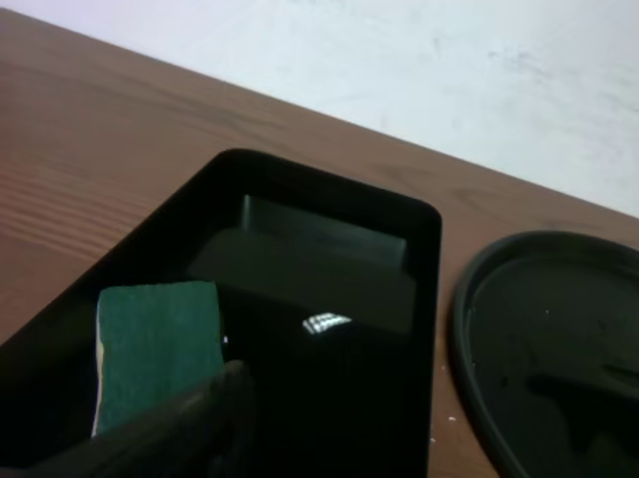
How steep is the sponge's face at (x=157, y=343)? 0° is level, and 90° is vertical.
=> 6 degrees
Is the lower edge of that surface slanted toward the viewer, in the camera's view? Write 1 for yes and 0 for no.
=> 1
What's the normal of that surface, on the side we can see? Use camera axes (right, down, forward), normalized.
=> x=0.24, y=-0.74, z=-0.63
